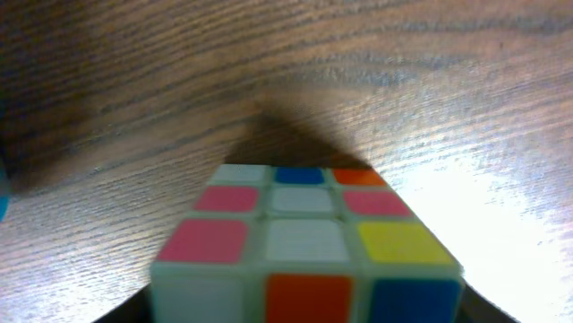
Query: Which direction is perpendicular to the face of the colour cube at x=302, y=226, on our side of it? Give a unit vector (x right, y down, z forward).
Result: (0.02, -0.95, -0.32)
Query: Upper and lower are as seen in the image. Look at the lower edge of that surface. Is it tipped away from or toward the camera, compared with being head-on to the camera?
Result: toward the camera
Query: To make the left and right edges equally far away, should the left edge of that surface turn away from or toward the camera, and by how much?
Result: turn it away from the camera by 5°
